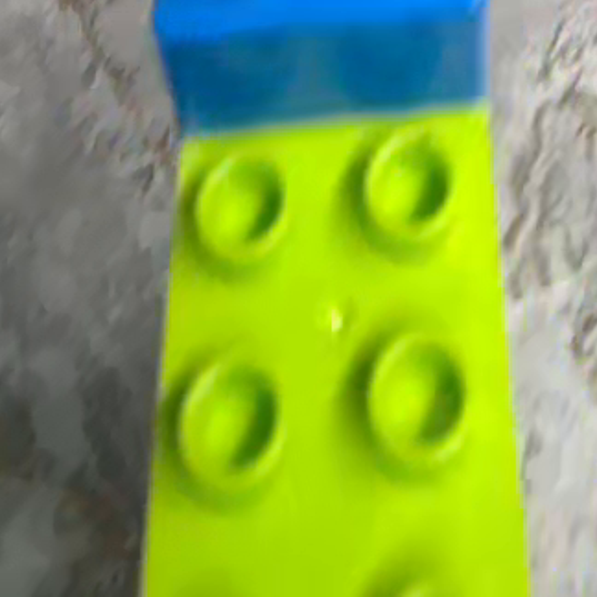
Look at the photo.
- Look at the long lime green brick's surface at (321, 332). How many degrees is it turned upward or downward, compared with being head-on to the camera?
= 16 deg up
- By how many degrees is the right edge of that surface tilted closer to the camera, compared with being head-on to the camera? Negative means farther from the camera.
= 6
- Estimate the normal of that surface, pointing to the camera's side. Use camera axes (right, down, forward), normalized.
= (-0.11, -0.29, -0.95)
